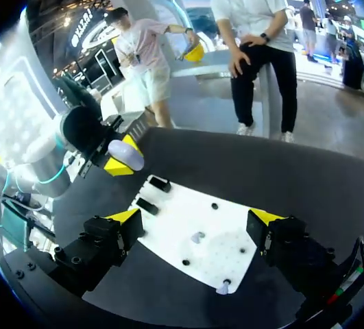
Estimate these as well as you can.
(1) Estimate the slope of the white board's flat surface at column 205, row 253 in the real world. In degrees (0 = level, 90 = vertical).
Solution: 1°.
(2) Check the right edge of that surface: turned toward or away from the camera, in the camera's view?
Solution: Toward.
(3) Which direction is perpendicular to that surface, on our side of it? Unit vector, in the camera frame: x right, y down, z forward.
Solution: x=-0.40, y=-0.58, z=-0.71
